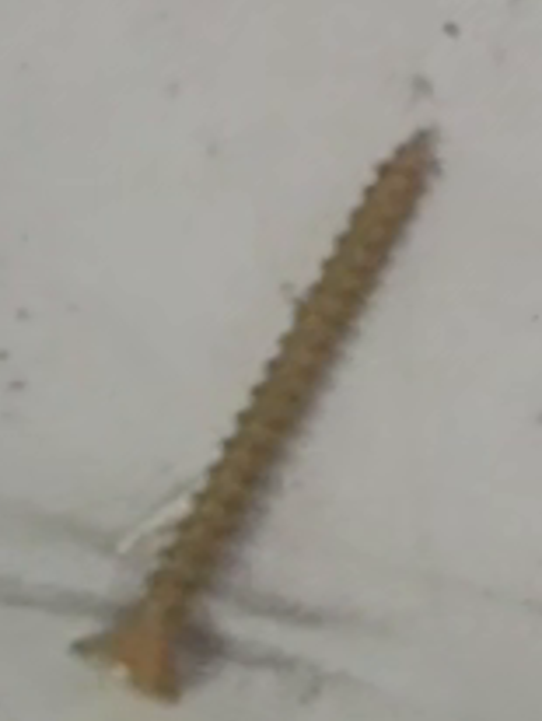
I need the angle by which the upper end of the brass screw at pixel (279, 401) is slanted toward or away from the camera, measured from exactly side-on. 9° away.
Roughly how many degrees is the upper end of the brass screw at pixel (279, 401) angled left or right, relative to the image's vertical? 29° right.
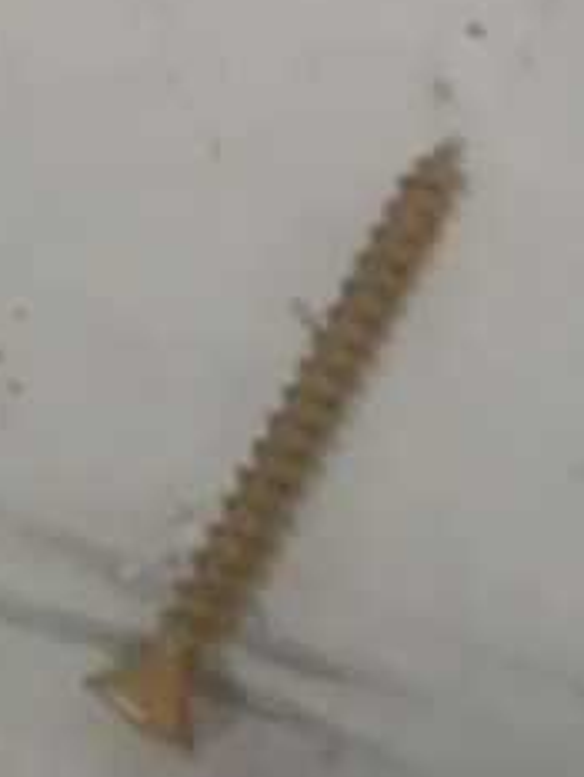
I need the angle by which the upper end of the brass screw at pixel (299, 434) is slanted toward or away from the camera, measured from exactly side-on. 12° away.
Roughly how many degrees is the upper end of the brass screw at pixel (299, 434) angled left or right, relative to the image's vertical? 28° right.
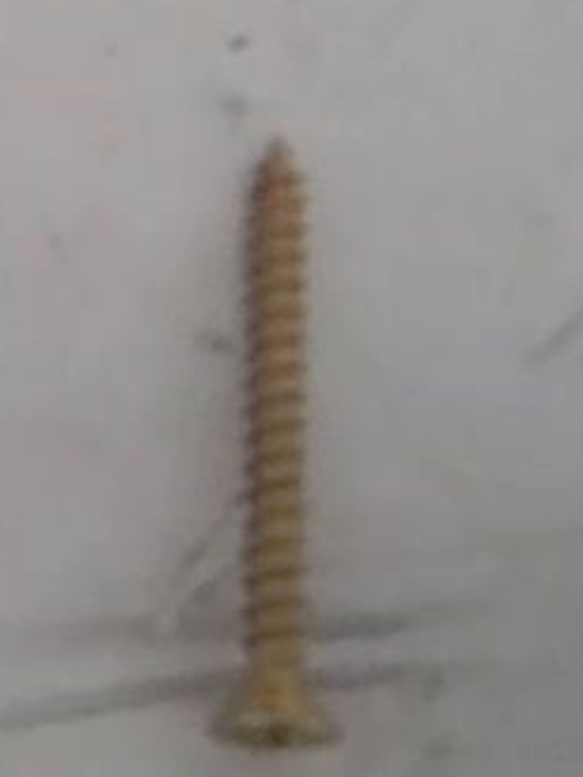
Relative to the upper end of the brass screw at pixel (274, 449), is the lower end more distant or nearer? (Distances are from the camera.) Nearer.
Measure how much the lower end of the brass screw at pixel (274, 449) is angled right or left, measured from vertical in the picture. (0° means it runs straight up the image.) 0°.
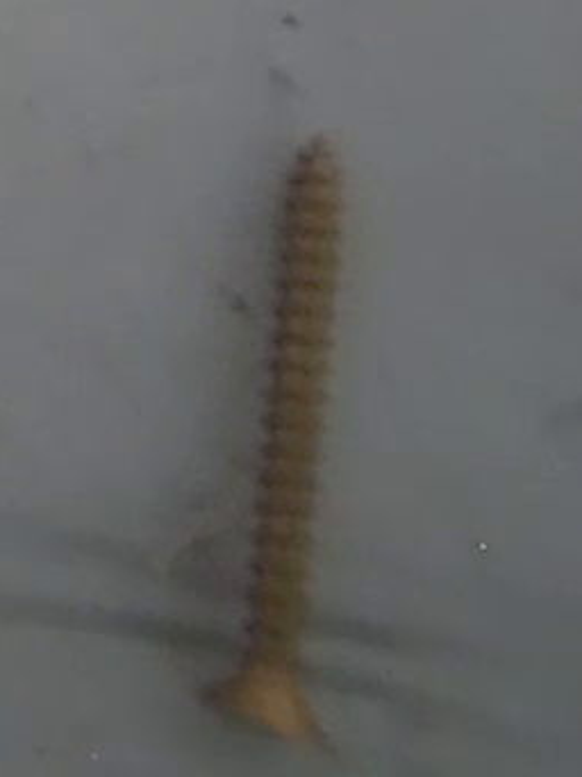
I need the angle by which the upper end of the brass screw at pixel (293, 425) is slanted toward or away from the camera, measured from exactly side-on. 3° away.
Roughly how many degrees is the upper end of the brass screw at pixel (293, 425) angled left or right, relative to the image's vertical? 5° right.
